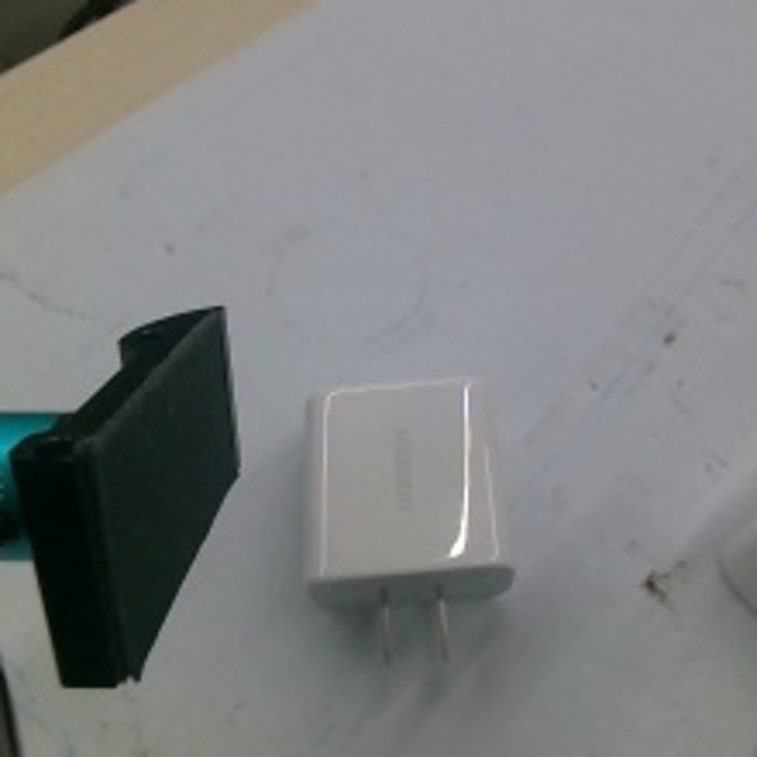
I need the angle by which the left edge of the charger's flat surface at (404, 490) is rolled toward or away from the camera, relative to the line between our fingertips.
0°
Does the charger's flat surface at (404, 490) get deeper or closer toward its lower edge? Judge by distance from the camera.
closer
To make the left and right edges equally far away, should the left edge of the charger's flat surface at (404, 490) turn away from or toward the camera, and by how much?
turn it 3° toward the camera
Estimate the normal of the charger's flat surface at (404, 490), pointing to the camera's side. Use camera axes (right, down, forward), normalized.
(-0.07, -0.53, -0.85)
